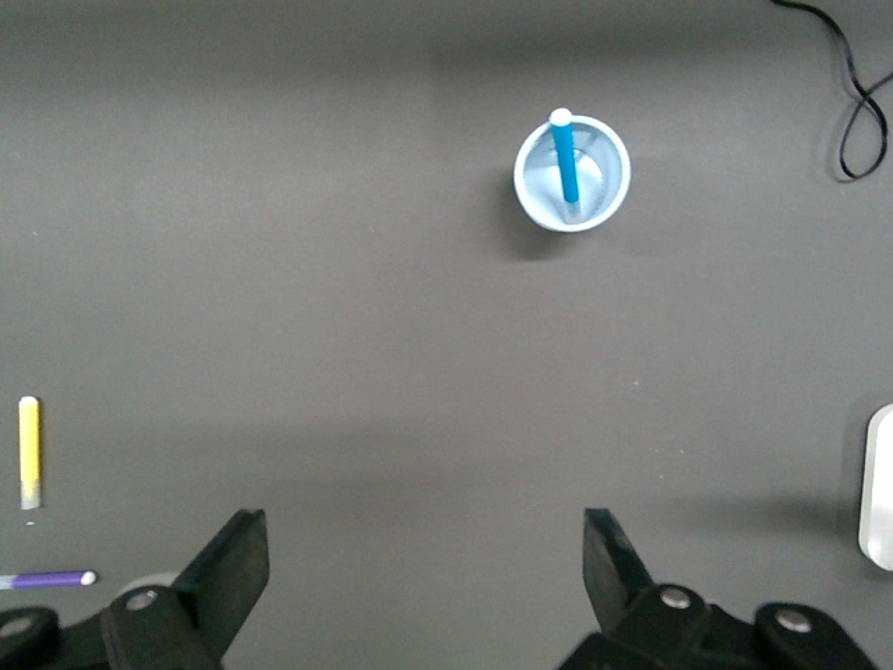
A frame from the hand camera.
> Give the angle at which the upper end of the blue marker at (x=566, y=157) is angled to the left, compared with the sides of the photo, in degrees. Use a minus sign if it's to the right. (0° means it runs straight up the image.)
8
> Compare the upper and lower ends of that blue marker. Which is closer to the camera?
the upper end
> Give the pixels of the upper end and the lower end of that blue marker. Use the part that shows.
(x=559, y=108) and (x=572, y=203)
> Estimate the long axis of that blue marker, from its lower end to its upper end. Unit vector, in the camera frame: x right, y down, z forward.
x=-0.29, y=-0.43, z=-0.86
